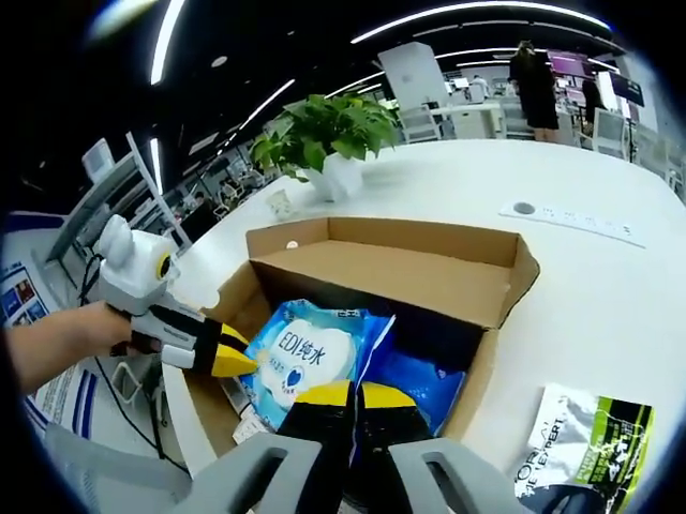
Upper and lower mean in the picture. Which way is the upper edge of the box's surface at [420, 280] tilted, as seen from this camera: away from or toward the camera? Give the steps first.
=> Normal (right, down, forward): [-0.04, -0.97, -0.23]
Result: away from the camera
